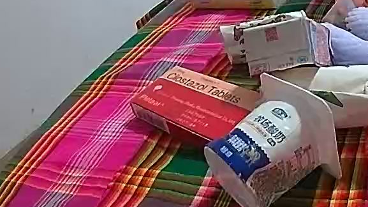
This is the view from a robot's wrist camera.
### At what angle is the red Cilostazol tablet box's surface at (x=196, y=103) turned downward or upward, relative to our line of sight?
Up by 54 deg.

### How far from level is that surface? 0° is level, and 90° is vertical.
5 deg.

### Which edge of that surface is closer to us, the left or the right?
Right.

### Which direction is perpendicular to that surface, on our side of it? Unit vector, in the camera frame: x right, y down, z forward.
[-0.26, -0.78, -0.57]

